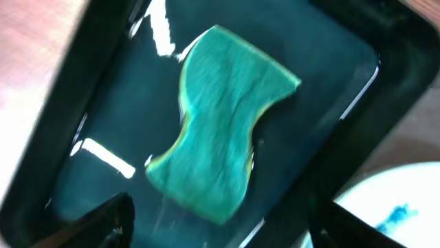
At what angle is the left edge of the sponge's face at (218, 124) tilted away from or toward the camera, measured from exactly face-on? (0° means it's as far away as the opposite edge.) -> 3 degrees away from the camera
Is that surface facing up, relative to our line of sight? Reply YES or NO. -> NO
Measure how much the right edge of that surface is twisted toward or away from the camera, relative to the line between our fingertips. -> 2 degrees toward the camera
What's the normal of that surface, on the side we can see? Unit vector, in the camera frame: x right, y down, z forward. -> [-0.04, 0.24, -0.97]
